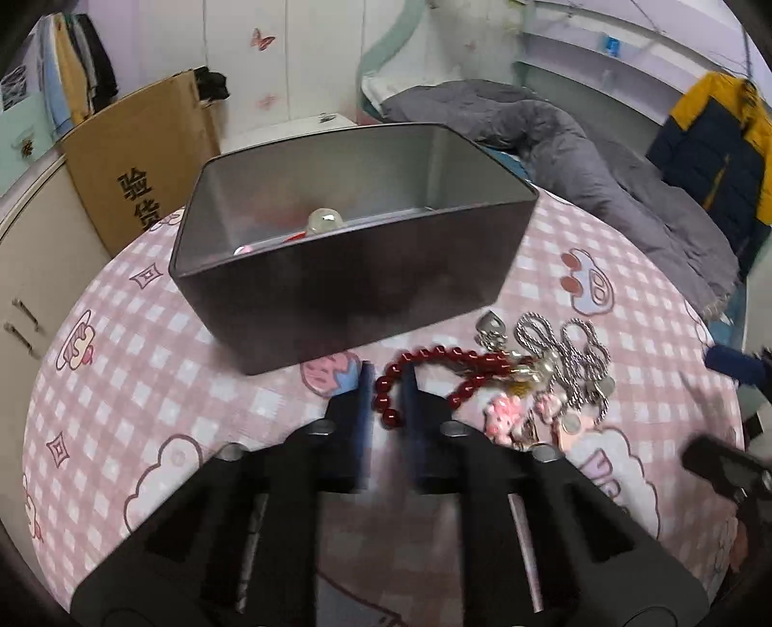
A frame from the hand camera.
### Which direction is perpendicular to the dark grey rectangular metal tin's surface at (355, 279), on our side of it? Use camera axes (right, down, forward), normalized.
(0.35, 0.76, -0.54)

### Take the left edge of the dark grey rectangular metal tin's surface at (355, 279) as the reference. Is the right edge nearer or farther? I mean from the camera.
Farther.

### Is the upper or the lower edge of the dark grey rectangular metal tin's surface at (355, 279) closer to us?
The upper edge.

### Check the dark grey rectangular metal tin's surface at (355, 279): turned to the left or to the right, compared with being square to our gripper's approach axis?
To the right.

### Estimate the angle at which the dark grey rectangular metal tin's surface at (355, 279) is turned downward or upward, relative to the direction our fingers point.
Downward by 36°.

